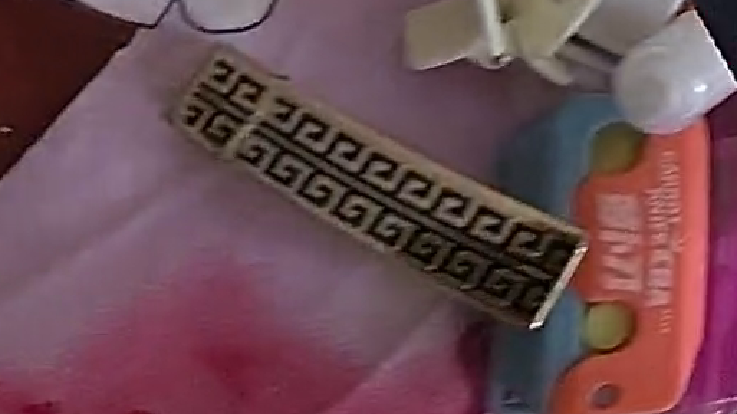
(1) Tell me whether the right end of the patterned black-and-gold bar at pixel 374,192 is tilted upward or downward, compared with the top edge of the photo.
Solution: downward
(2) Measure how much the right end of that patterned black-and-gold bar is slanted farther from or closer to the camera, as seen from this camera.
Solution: closer to the camera by 9°
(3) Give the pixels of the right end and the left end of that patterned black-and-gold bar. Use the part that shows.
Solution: 567,288 and 189,77
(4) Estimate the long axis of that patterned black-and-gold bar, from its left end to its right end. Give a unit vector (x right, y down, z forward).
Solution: [0.84, 0.53, -0.14]
